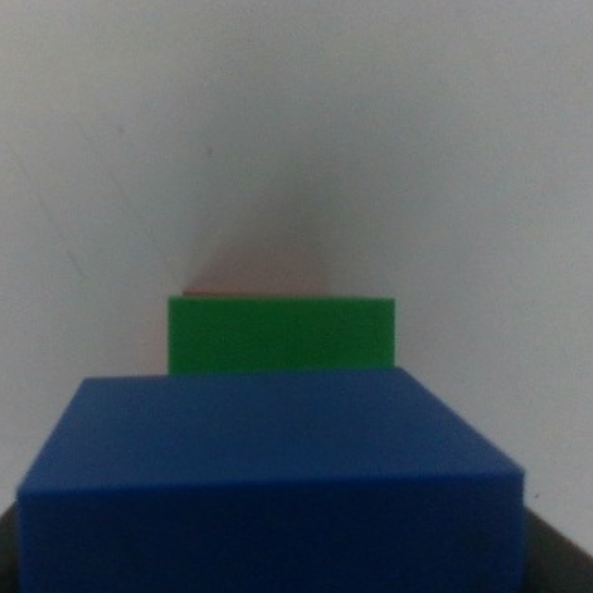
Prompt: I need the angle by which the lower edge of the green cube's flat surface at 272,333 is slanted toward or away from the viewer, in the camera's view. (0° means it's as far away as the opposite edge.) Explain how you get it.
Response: Normal (right, down, forward): (0.06, 0.06, -1.00)
Result: 6° away from the viewer

